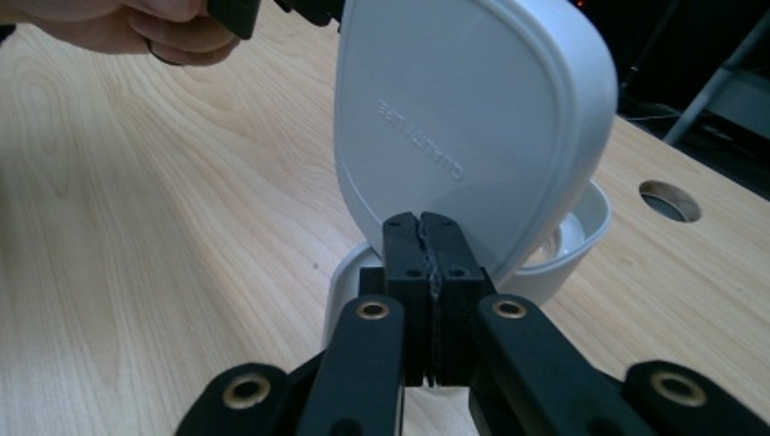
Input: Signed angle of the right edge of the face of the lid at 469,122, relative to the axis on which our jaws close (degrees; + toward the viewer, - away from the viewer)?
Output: 48
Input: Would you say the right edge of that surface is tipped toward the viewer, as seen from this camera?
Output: yes
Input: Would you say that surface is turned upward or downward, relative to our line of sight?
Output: downward
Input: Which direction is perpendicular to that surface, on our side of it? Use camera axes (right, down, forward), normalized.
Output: [-0.74, 0.35, -0.58]
